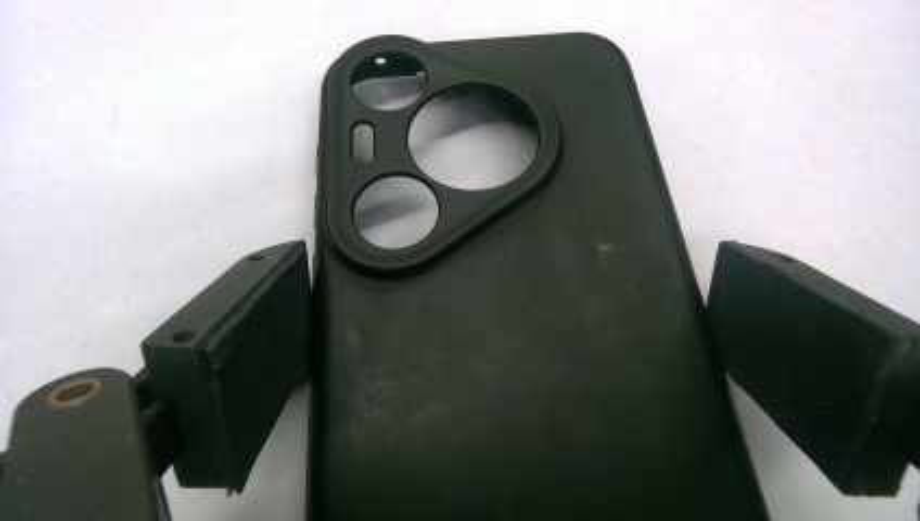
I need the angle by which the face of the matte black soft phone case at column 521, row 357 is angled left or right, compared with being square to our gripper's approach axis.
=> 2 degrees left
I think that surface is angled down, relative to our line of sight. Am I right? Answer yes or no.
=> no
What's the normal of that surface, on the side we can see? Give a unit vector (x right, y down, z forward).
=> x=-0.02, y=-0.39, z=-0.92
